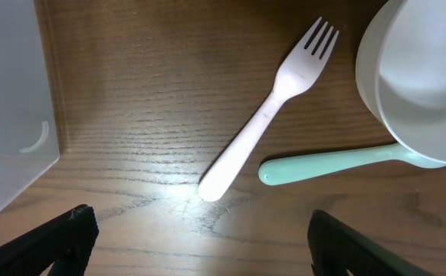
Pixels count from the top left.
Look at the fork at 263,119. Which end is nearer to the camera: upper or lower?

upper

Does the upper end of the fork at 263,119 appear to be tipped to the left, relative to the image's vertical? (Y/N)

N

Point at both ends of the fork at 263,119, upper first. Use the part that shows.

333,25 and 202,198

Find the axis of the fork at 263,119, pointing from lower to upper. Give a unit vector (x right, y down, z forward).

x=0.54, y=-0.77, z=-0.33

